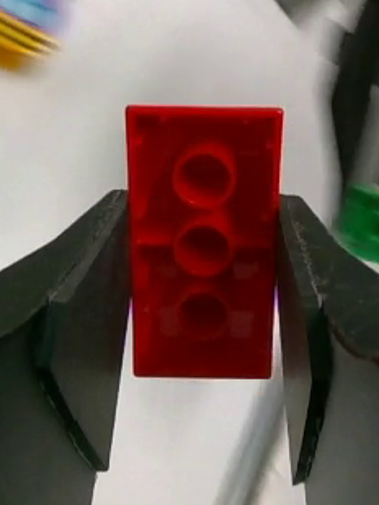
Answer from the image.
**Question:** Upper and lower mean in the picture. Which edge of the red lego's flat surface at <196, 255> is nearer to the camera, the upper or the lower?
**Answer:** upper

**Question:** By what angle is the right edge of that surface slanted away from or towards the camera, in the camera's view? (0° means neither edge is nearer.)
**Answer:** towards by 3°

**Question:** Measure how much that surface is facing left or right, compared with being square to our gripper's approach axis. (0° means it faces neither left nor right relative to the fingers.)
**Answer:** right by 1°

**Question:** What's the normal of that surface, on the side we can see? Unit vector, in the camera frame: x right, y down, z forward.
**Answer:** (-0.05, 0.38, -0.92)

